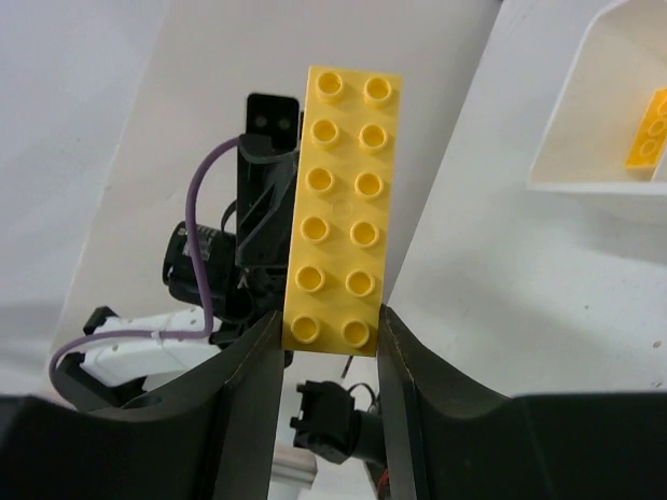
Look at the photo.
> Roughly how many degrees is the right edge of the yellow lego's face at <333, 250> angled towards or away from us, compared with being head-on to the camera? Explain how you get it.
Normal (right, down, forward): (-0.02, -0.06, -1.00)
Result: 1 degree towards
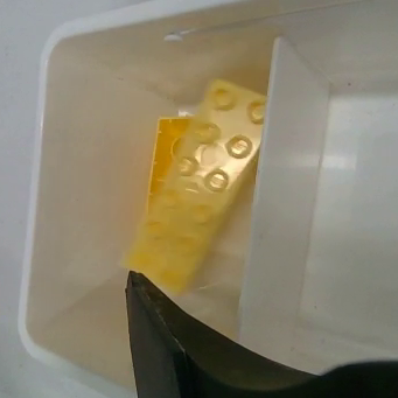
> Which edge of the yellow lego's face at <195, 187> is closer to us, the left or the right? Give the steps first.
Normal (right, down, forward): (-0.46, -0.02, -0.89)
Result: right
